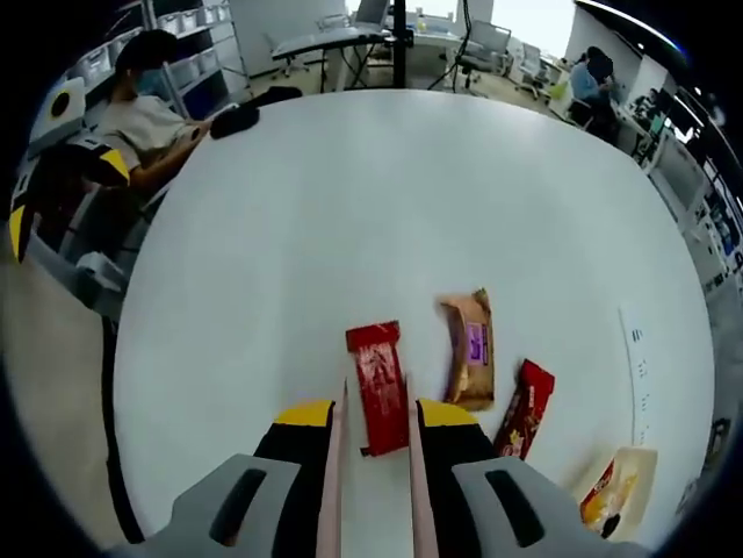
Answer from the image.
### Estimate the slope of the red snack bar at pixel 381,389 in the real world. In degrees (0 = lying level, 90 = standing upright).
1°

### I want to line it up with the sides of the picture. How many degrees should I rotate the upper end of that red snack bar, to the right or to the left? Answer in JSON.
{"turn": "right", "degrees": 11}

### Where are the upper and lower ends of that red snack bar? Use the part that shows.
369,325 and 394,453

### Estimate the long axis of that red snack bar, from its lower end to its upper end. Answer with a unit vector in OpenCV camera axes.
(-0.18, -0.87, 0.45)

